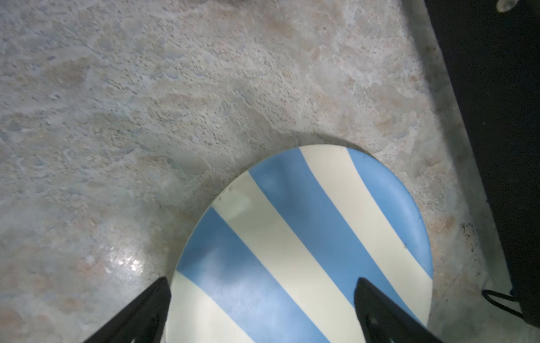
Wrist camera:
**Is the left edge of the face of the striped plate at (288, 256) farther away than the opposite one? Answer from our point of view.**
No.

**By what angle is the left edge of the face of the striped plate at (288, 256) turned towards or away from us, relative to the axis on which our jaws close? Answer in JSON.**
{"direction": "towards", "degrees": 14}

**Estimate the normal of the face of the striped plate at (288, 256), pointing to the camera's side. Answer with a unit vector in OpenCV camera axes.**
x=0.30, y=0.03, z=-0.95

